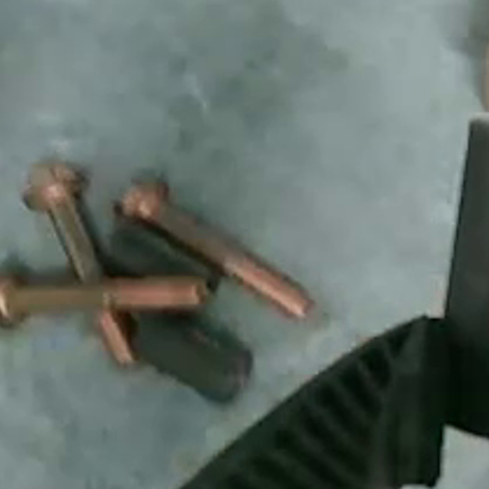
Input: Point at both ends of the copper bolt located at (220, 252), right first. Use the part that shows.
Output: (309, 311) and (127, 192)
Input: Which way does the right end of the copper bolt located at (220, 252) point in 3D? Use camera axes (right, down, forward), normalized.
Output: (0.78, 0.54, -0.31)
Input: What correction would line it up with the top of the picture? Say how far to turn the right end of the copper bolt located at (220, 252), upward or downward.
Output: turn it 33° up
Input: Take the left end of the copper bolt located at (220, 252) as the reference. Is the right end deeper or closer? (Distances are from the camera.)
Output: closer
